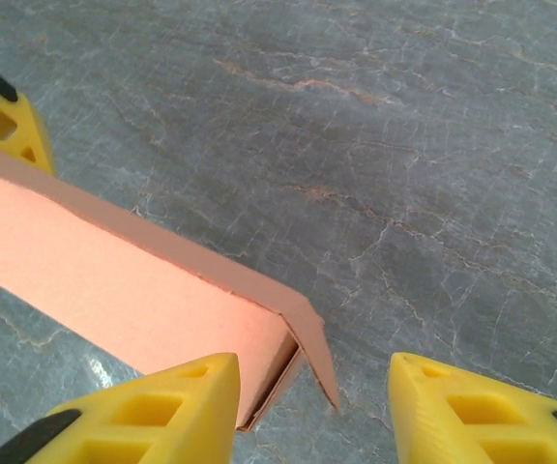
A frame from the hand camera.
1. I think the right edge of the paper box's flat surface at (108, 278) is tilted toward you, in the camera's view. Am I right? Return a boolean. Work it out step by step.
Normal (right, down, forward): [-0.24, -0.16, -0.96]
Result: true
